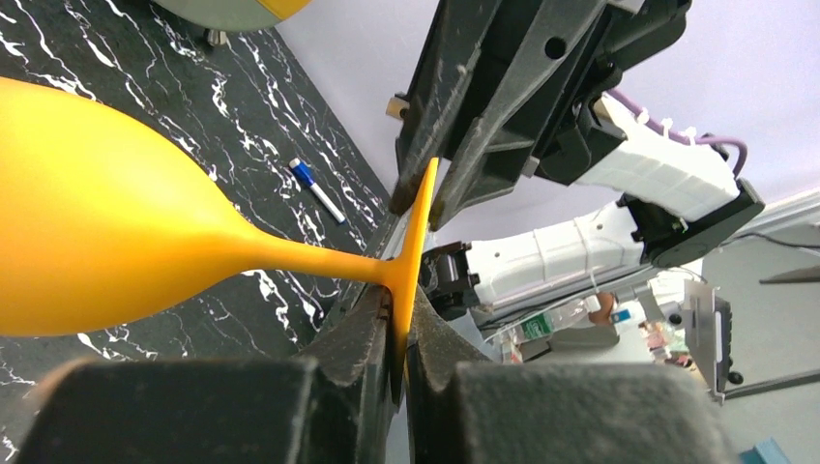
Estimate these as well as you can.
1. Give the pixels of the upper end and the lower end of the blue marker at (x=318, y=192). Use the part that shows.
(x=291, y=160) and (x=344, y=222)
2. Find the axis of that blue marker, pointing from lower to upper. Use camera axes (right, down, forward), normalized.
x=-0.54, y=-0.71, z=-0.46
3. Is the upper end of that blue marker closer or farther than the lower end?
Closer.
